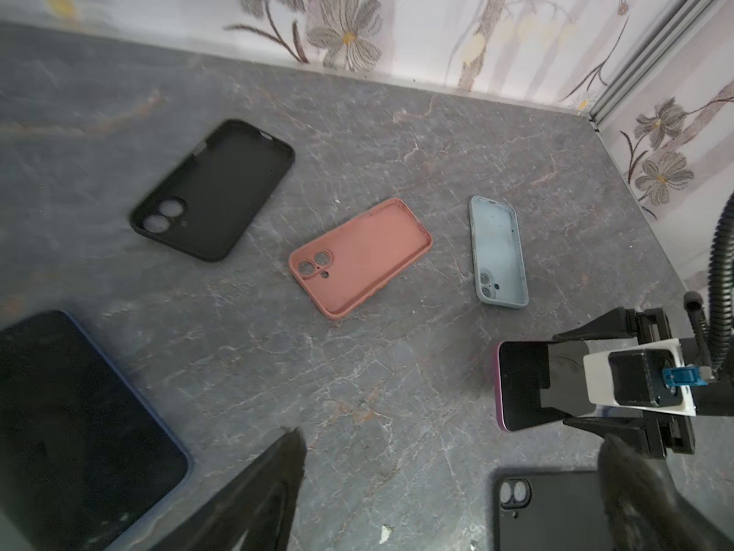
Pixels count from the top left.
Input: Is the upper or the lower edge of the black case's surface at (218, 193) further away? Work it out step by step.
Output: Normal (right, down, forward): x=0.17, y=-0.41, z=-0.90
Result: the upper edge
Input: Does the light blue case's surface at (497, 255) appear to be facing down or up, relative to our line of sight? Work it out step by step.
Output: Normal (right, down, forward): x=0.19, y=-0.41, z=-0.90
Result: up
